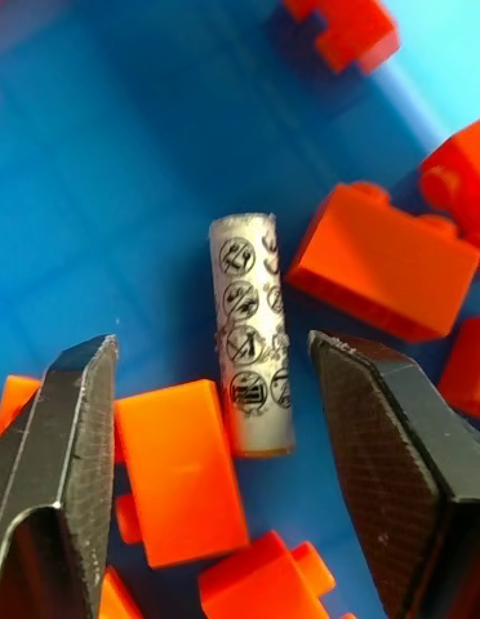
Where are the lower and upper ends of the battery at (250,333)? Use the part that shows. (265,456) and (236,214)
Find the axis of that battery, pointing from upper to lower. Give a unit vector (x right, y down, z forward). [0.12, 0.98, -0.13]
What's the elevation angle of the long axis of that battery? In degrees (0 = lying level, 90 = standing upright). 0 deg
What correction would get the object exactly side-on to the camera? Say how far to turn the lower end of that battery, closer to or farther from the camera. Turn it farther from the camera by 5 deg
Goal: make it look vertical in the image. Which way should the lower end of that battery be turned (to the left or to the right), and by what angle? Turn it left by 7 deg
